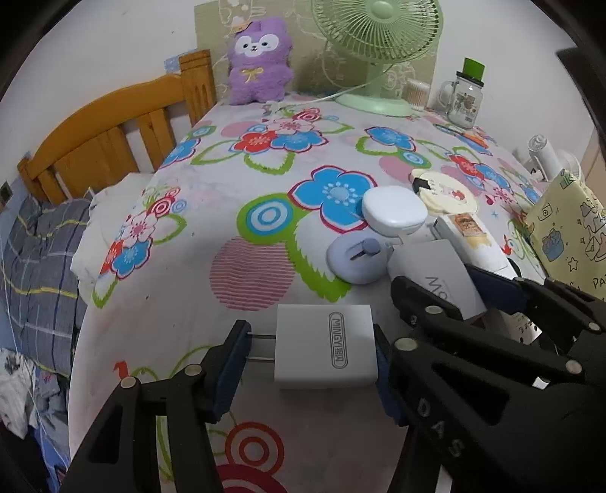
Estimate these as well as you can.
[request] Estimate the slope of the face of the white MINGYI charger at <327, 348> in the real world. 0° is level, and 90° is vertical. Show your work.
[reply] Normal (right, down, forward): (0.01, -0.64, -0.77)
Up: (0.00, -0.64, -0.77)
Result: 0 deg
